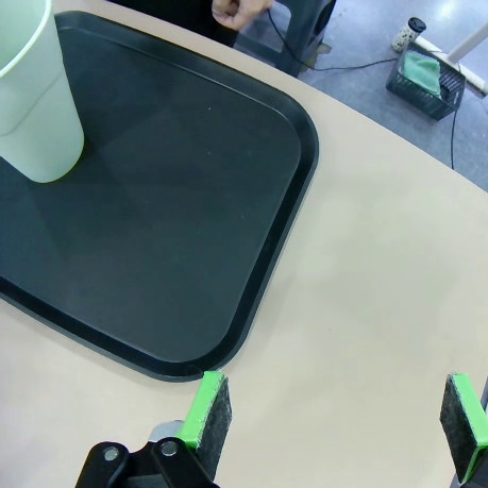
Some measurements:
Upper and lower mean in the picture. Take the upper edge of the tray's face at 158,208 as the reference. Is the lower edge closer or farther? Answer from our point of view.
Closer
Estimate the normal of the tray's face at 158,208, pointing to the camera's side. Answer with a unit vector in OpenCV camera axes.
[0.12, -0.18, -0.98]
